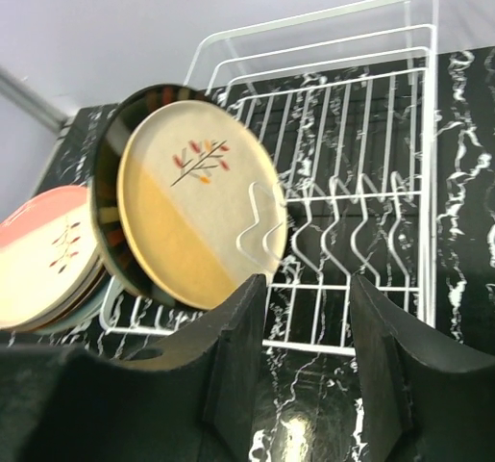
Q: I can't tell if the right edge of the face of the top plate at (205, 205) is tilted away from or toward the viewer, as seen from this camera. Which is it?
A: away
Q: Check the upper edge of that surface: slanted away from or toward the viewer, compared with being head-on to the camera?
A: away
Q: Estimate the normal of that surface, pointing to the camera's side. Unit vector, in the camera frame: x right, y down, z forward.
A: x=0.69, y=-0.17, z=-0.70
